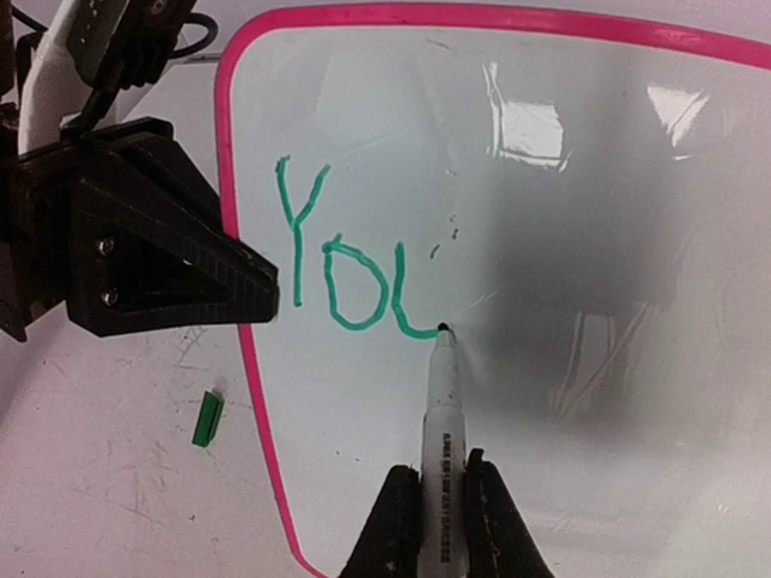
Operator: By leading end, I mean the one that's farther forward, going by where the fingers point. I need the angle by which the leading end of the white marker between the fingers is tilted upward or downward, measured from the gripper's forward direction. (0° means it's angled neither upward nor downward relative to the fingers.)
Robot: 4° down
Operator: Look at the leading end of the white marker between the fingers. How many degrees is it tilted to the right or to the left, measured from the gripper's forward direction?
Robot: 1° right
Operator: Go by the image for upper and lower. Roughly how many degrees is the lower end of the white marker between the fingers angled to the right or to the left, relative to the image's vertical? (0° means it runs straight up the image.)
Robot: 1° left
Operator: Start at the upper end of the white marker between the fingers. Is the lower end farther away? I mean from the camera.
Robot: No
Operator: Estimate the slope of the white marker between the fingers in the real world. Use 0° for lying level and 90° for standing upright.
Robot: 31°
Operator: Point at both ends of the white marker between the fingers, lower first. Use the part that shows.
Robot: column 441, row 577 and column 446, row 326
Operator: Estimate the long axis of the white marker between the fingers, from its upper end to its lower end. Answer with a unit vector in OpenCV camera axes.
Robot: [-0.12, 0.48, -0.87]
